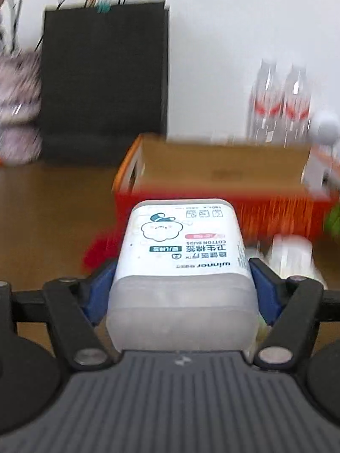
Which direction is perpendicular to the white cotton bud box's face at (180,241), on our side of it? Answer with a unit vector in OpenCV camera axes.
(-0.02, -0.80, -0.60)
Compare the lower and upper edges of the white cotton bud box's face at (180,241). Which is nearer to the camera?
The lower edge.
